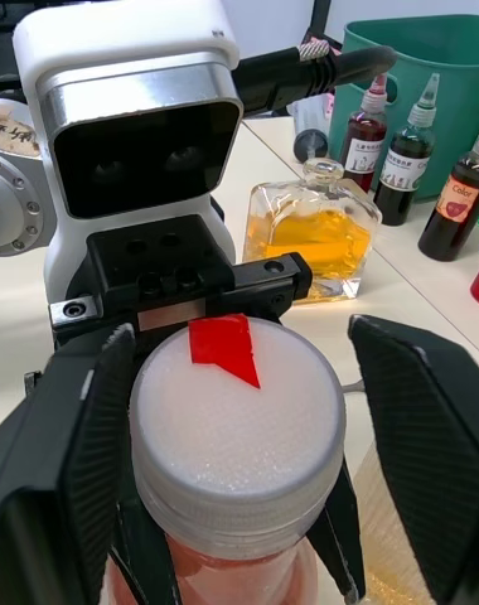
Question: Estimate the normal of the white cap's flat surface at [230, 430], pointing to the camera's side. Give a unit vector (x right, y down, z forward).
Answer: [0.09, -0.69, -0.71]

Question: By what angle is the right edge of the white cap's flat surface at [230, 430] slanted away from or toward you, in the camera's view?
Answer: 6° away from me.

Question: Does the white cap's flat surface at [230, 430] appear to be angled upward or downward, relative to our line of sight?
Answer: Upward.

